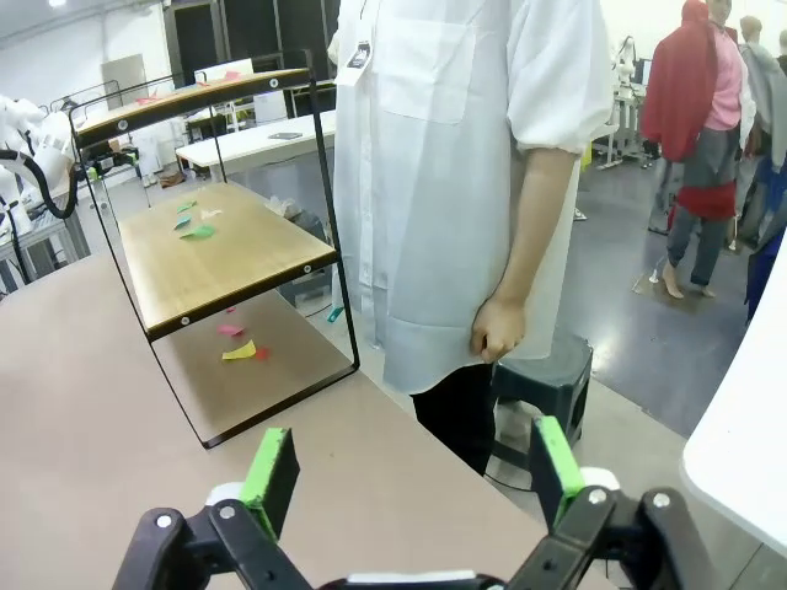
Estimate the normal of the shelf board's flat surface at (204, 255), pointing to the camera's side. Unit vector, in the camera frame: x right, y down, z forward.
(-0.07, -0.84, -0.53)
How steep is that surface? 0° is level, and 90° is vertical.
1 deg
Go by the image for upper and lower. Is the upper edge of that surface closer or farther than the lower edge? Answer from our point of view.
Farther
